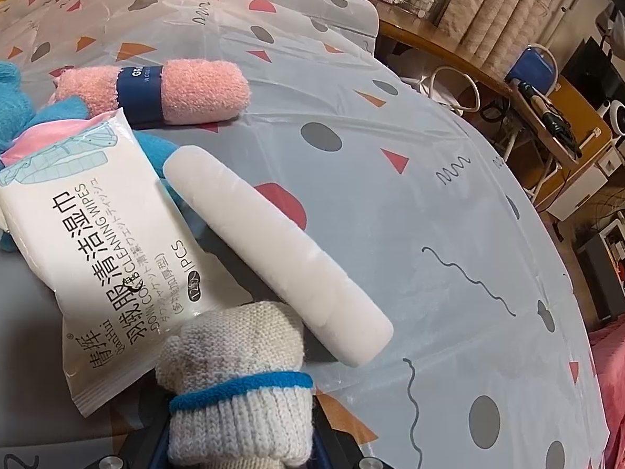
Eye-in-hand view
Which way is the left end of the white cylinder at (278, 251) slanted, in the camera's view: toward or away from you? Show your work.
Ends: left (171, 155); right (378, 354)
Axis, right to left (right, down, forward): x=-0.72, y=-0.69, z=0.12
Result: away from me
